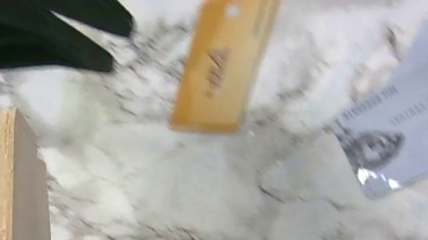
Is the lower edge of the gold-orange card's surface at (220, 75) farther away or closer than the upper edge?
closer

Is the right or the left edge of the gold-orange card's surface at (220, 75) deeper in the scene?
the left edge

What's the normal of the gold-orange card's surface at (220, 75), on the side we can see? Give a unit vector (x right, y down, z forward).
(-0.47, -0.35, -0.81)

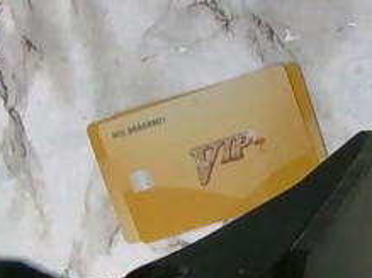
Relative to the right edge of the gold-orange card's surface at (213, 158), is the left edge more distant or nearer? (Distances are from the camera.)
more distant

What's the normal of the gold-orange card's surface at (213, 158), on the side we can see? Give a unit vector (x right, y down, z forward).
(-0.47, 0.20, -0.86)

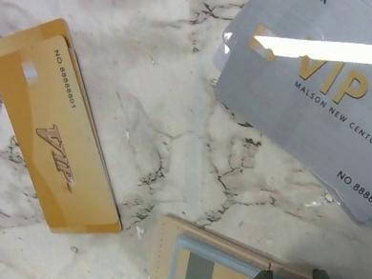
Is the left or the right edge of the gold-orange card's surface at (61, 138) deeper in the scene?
the left edge

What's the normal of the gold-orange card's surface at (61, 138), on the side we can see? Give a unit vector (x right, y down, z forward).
(-0.61, 0.11, -0.78)

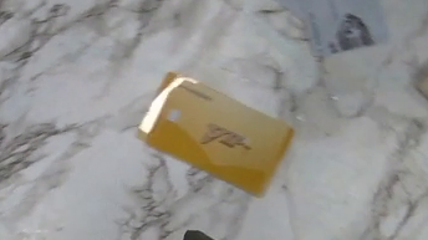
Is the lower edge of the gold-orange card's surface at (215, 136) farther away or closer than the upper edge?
closer

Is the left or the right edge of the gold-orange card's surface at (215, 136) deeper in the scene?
the right edge

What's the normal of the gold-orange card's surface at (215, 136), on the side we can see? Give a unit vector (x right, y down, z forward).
(0.22, -0.23, -0.95)

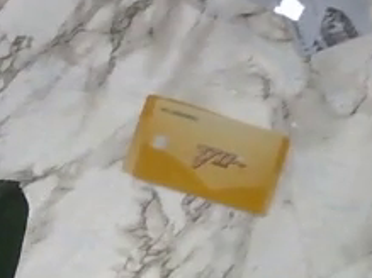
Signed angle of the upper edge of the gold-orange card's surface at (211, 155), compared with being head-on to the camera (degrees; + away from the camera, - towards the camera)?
7

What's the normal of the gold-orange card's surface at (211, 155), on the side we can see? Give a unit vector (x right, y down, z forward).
(-0.06, -0.15, -0.99)

